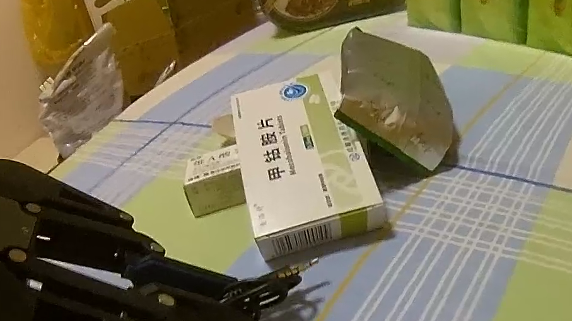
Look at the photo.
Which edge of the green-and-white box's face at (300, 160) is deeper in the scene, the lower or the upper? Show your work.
Normal (right, down, forward): [-0.15, -0.64, -0.75]
Result: Upper
